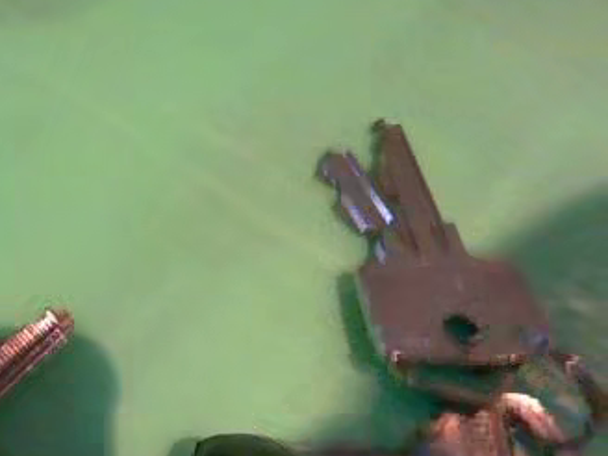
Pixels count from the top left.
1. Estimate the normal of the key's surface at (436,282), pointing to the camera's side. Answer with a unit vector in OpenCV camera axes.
x=0.32, y=-0.67, z=-0.67
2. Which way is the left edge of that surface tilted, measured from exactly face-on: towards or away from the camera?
Towards.
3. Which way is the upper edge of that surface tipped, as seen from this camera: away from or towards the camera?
Away.
